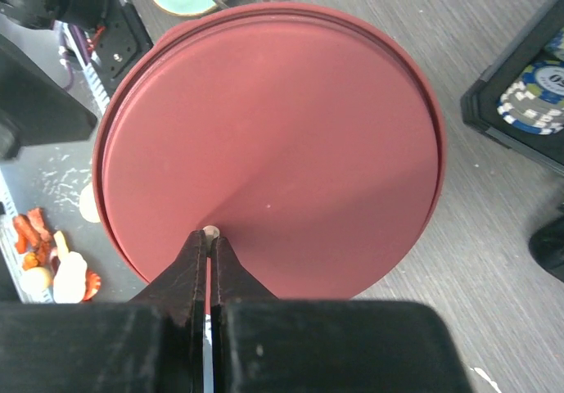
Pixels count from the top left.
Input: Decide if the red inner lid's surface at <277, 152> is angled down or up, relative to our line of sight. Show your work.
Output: Normal (right, down, forward): x=0.13, y=0.44, z=-0.89
Result: Down
